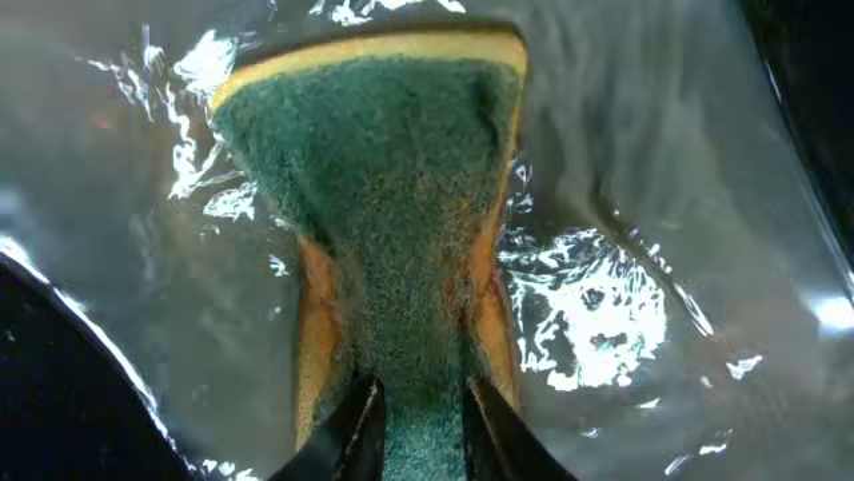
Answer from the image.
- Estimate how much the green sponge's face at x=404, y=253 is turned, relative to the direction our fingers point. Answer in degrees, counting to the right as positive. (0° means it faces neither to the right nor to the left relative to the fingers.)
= -3
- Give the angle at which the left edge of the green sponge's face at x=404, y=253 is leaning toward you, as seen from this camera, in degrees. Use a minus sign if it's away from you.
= -6
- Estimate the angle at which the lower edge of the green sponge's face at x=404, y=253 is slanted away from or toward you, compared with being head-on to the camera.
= away by 5°
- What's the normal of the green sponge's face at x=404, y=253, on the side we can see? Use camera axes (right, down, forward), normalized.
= x=-0.05, y=0.05, z=-1.00
